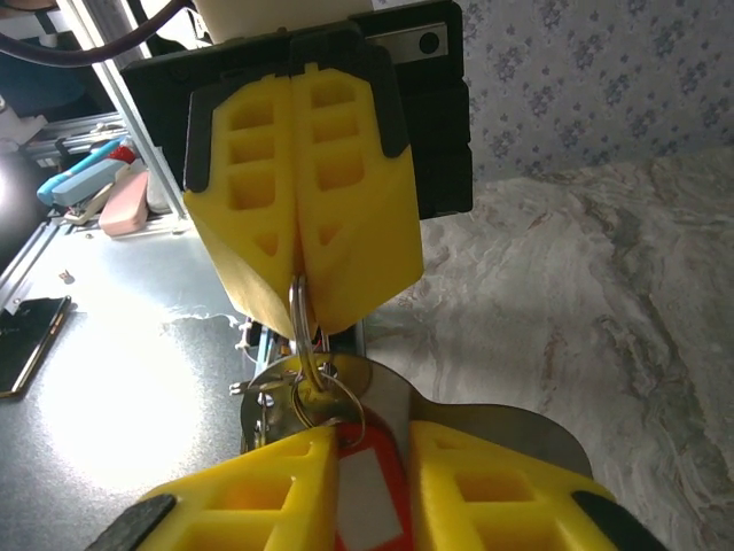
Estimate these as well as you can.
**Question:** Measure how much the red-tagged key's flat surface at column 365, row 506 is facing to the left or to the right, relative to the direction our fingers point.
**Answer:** 4 degrees to the right

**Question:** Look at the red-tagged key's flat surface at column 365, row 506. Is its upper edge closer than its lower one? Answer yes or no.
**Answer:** yes

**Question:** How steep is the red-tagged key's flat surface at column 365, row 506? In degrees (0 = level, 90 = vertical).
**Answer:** 53 degrees

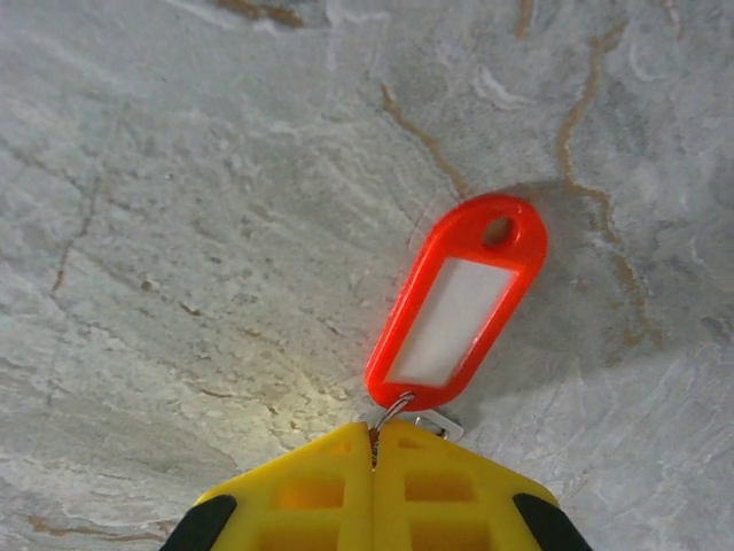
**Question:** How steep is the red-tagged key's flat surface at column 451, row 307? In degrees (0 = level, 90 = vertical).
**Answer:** 1 degree

